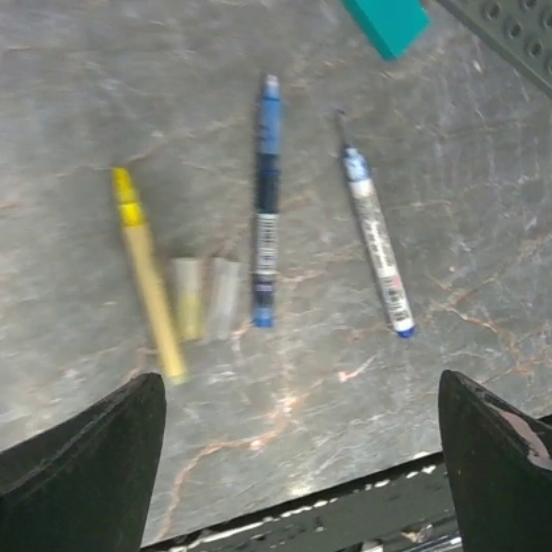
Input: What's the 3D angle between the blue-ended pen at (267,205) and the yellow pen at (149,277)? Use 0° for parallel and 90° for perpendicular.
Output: 13°.
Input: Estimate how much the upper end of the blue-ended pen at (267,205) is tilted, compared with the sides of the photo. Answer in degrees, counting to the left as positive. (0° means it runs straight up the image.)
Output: -2
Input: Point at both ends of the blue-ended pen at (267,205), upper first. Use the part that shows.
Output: (271,75) and (263,327)
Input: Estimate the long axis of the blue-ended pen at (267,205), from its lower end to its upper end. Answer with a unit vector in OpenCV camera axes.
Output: x=0.04, y=-0.98, z=-0.20
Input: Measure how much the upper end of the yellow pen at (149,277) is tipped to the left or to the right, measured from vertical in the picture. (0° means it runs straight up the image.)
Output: 15° to the left.
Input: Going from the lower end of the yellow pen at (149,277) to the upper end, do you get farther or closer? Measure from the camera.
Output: Closer.
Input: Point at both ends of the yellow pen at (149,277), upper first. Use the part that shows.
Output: (119,167) and (178,383)
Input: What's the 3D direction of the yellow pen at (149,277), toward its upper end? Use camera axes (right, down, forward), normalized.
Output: x=-0.19, y=-0.95, z=-0.24
